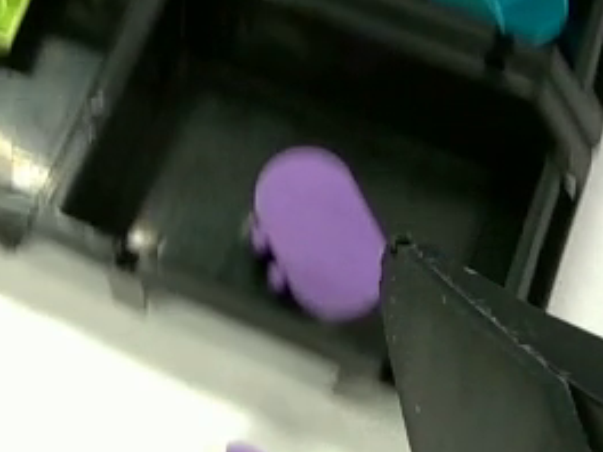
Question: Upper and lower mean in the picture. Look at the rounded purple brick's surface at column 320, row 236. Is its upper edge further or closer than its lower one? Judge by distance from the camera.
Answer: Further

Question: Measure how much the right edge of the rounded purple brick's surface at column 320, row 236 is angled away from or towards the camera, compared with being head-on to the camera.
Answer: Away from the camera by 7°

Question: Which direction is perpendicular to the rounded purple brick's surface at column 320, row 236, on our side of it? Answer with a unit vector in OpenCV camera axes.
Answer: (0.09, -0.24, -0.97)

